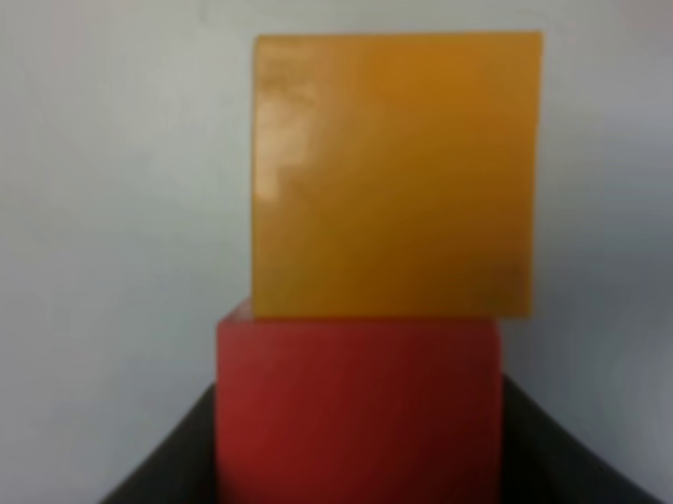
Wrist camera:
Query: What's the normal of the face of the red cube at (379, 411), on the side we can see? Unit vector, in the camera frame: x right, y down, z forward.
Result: [0.01, 0.08, -1.00]
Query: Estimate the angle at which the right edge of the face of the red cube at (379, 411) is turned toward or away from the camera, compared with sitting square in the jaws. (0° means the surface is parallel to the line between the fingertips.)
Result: toward the camera by 2 deg
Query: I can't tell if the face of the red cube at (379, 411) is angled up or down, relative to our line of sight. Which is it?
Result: down
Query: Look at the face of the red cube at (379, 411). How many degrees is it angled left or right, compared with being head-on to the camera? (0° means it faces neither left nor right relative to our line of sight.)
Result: right by 4 deg
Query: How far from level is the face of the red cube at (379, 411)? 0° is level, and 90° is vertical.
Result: 1 deg
